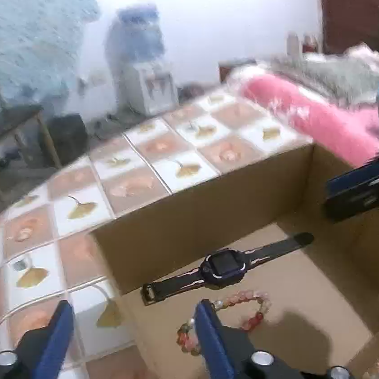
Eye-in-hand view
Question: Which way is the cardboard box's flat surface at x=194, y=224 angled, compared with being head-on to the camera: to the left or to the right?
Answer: right

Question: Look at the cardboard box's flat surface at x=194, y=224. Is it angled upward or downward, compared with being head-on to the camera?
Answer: down

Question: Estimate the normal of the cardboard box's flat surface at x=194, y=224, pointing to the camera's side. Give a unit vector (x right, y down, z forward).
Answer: [0.49, 0.46, -0.74]

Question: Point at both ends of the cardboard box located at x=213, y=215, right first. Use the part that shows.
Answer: x=320, y=163 and x=105, y=265

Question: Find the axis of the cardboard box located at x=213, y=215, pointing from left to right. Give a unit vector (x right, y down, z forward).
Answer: [0.86, -0.37, 0.34]

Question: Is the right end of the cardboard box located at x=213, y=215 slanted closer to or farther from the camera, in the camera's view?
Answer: farther

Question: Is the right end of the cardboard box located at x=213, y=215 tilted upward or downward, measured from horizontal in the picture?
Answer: up

